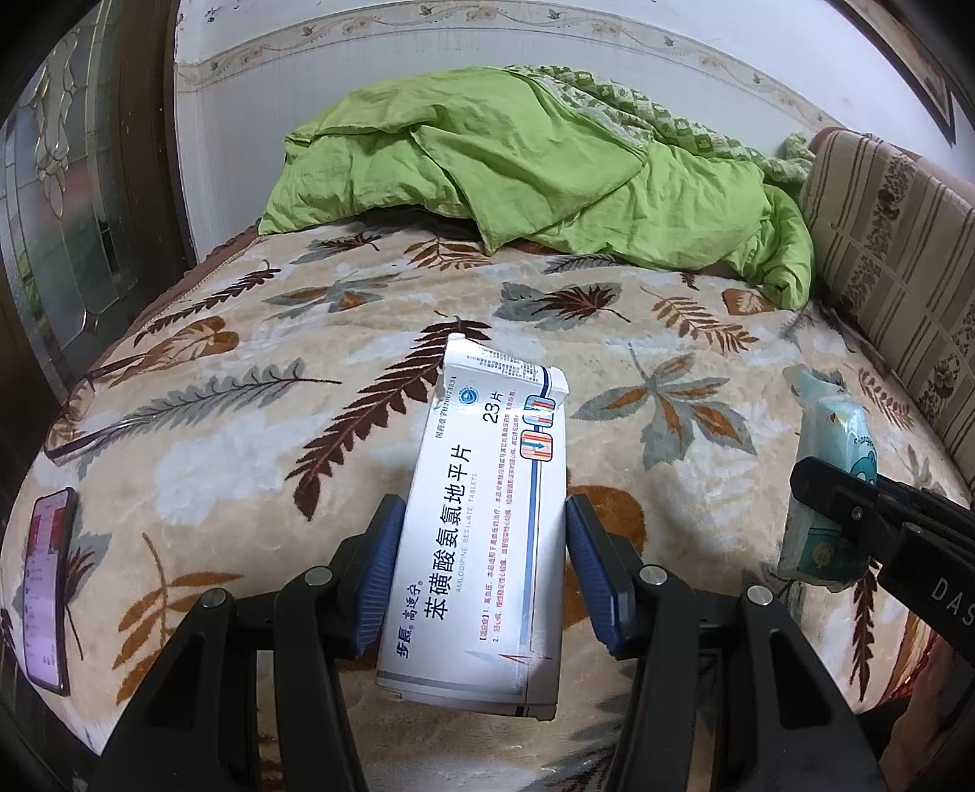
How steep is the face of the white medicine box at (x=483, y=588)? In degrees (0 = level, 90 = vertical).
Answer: 10°
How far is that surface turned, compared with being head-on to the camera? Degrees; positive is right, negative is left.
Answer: 8
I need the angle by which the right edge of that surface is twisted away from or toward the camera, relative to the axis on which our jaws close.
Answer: away from the camera by 7°
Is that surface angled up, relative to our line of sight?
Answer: yes
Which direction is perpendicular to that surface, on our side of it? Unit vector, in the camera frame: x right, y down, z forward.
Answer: [0.14, -0.65, -0.74]
